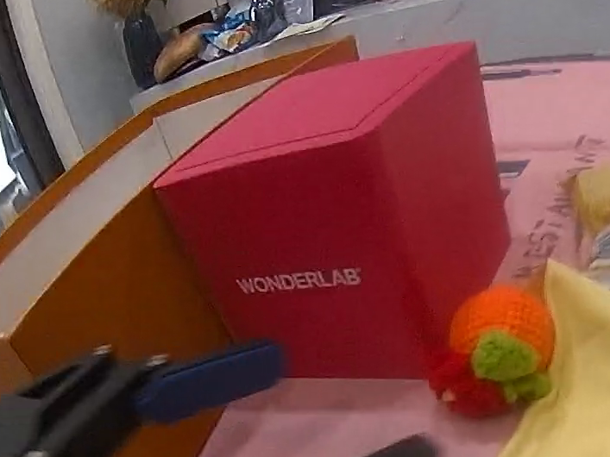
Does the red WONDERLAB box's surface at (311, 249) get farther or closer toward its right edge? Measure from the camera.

Closer

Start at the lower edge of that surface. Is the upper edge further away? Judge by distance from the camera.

No

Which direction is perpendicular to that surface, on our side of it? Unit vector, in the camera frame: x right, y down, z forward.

[-0.45, 0.55, -0.70]

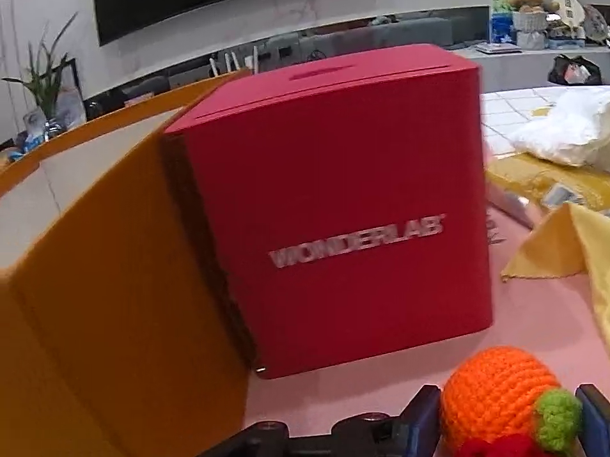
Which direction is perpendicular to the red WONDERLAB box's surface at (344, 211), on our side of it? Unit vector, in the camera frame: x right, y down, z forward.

[-0.02, 0.46, -0.89]

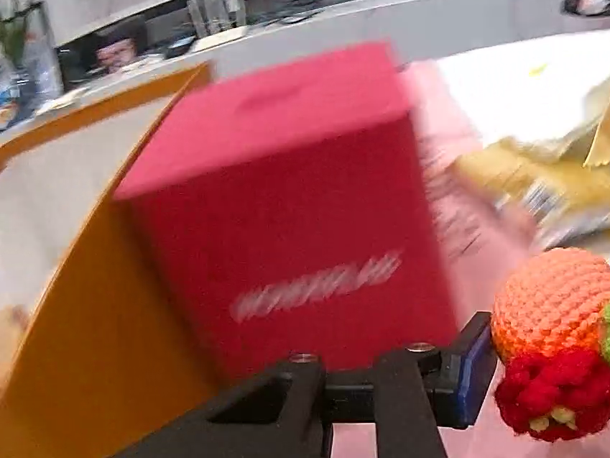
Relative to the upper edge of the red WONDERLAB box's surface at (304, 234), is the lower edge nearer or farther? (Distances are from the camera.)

Farther

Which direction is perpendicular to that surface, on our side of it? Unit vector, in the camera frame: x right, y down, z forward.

[0.01, 0.53, -0.85]

